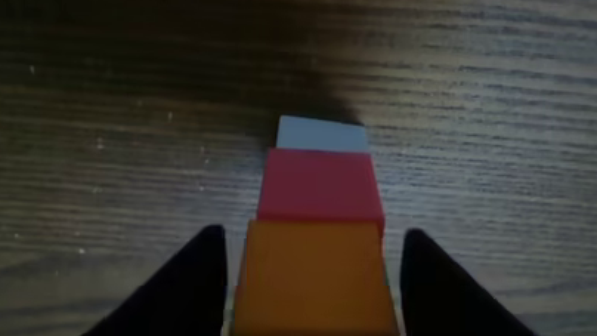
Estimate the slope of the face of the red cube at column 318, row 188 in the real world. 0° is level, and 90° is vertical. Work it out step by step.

Normal (right, down, forward): (0.04, -0.86, -0.50)
Up: (-0.01, 0.49, -0.87)
Result: 89°

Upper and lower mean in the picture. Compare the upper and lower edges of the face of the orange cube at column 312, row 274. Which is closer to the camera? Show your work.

Normal (right, down, forward): (0.03, -0.85, -0.53)
Result: lower

